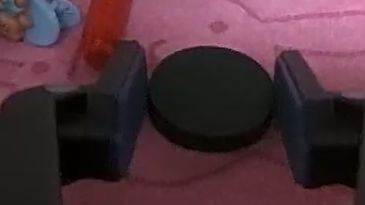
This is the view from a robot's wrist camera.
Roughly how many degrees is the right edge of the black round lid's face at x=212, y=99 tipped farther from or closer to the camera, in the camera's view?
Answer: farther from the camera by 6°
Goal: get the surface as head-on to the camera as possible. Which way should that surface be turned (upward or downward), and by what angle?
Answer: turn it downward by 43°
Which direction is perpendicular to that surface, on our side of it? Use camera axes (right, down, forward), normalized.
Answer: x=0.05, y=-0.68, z=-0.74
